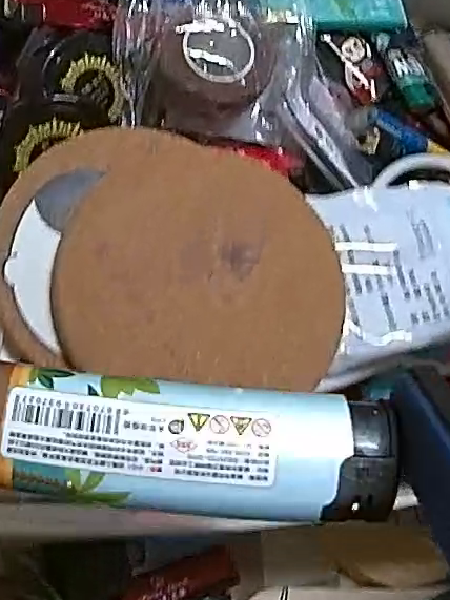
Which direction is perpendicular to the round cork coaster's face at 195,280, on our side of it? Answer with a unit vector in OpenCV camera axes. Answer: x=0.26, y=-0.22, z=-0.94
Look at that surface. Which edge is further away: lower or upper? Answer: The upper edge
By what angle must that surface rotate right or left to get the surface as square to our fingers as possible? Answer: Turn it 12 degrees left
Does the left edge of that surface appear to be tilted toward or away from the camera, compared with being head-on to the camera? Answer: Toward the camera
